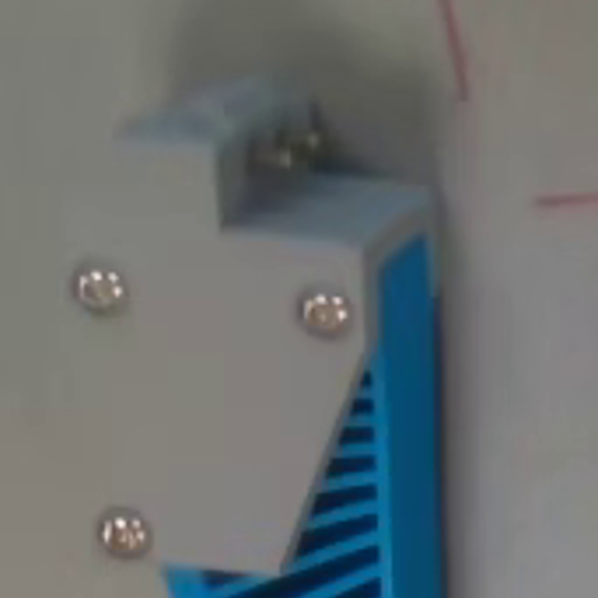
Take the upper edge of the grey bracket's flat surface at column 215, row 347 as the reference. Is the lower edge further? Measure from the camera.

yes

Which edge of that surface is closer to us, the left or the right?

right

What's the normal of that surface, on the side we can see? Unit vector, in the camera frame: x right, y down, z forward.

(-0.24, 0.28, -0.93)

